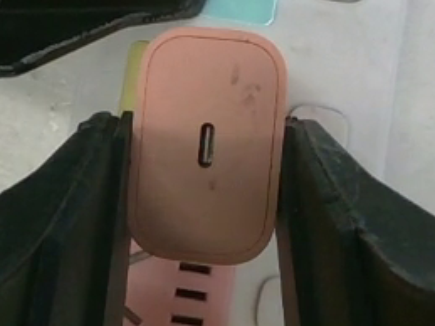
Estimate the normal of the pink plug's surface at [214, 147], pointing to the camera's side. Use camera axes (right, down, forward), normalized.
(0.07, 0.09, -0.99)
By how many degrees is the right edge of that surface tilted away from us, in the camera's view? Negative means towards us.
4
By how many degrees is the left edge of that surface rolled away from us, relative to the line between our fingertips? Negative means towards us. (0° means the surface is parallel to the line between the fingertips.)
-4
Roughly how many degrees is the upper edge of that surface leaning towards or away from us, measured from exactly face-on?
4° towards
